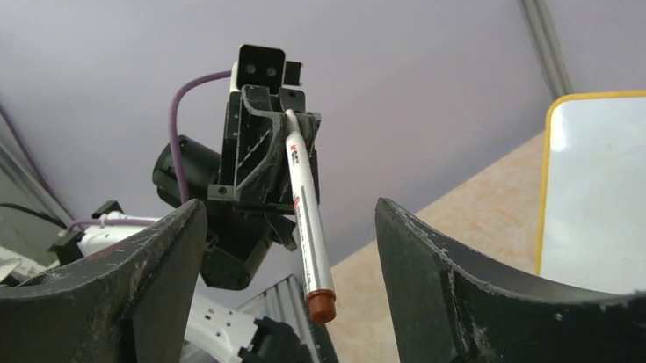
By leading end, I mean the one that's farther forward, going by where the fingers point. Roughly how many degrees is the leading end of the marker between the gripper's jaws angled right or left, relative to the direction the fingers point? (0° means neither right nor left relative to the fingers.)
Left by 6 degrees.
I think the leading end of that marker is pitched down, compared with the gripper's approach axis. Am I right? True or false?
True.
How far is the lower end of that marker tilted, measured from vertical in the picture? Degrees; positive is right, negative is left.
10
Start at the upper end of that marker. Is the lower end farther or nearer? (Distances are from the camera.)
Nearer.
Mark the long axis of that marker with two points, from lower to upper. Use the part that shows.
(x=326, y=323) and (x=290, y=109)
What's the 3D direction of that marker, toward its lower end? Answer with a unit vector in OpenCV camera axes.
(0.15, 0.67, -0.73)
